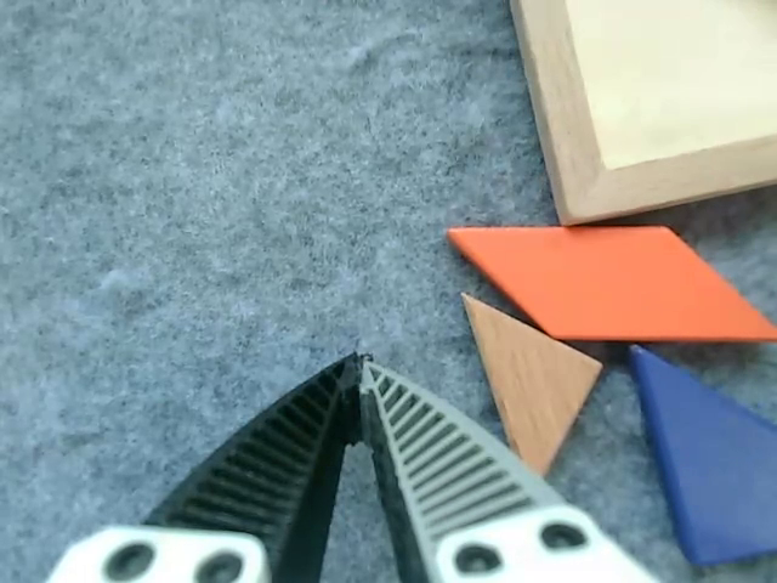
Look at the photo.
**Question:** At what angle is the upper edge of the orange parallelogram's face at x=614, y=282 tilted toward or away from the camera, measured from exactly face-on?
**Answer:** 6° away

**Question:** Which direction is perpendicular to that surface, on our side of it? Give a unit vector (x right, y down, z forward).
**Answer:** x=-0.12, y=-0.09, z=-0.99

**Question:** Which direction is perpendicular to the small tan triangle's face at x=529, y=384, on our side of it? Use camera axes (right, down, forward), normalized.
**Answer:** x=-0.12, y=-0.08, z=-0.99

